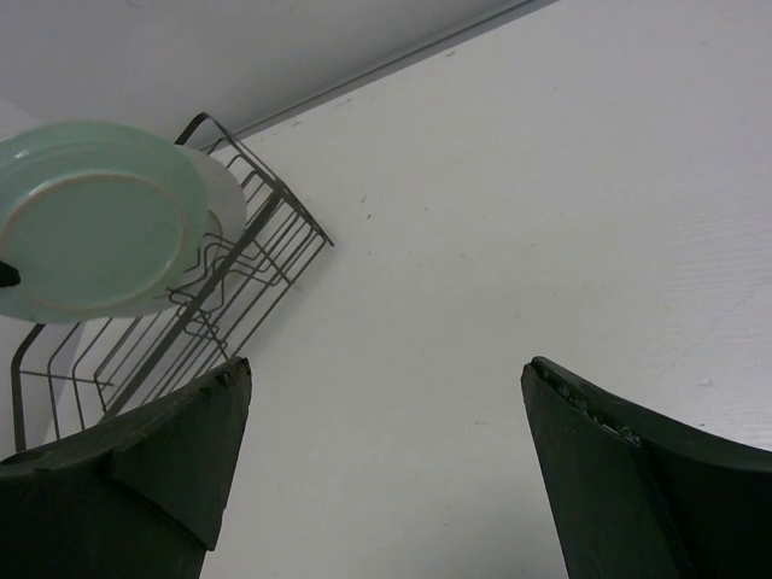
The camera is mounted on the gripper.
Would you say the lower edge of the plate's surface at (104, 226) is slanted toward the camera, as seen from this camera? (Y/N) N
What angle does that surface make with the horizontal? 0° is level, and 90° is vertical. 77°
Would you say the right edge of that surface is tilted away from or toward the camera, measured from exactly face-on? Away
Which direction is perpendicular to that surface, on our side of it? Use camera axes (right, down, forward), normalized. x=0.67, y=0.57, z=-0.47
